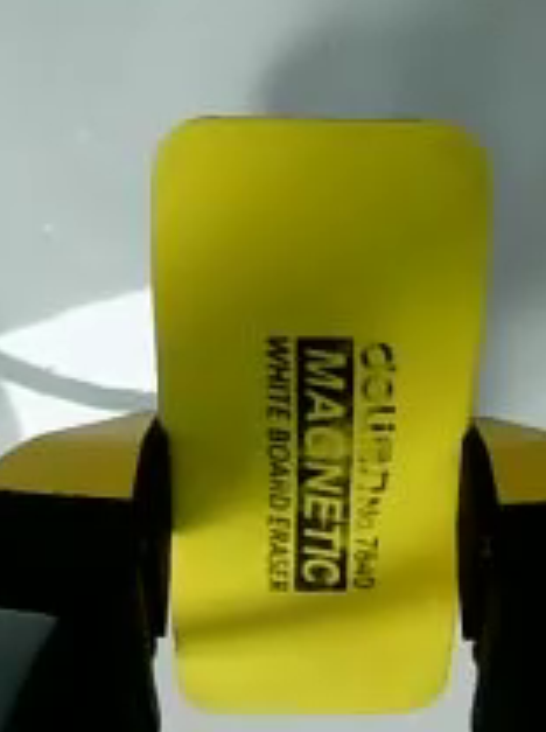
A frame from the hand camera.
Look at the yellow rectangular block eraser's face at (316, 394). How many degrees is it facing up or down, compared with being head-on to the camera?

down by 17 deg

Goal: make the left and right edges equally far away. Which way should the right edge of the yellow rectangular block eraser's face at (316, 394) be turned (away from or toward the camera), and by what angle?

turn it away from the camera by 1 deg

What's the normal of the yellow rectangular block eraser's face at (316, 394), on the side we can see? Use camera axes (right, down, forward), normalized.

[-0.07, 0.25, -0.97]

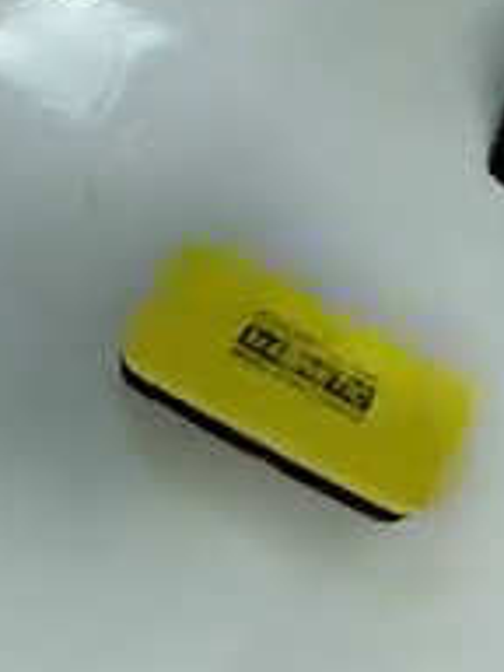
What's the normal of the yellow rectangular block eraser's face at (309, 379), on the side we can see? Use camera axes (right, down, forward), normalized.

[0.11, -0.33, -0.94]

